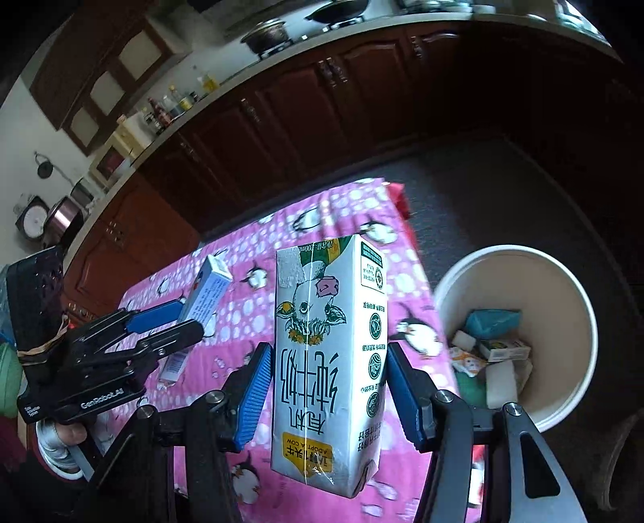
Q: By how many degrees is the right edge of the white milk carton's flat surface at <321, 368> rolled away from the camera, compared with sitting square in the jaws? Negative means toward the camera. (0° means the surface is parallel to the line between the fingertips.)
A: -31
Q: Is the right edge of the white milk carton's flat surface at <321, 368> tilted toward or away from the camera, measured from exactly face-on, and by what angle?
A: 31 degrees toward the camera
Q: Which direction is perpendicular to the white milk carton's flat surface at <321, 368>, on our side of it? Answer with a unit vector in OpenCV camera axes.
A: x=-0.52, y=-0.35, z=-0.78
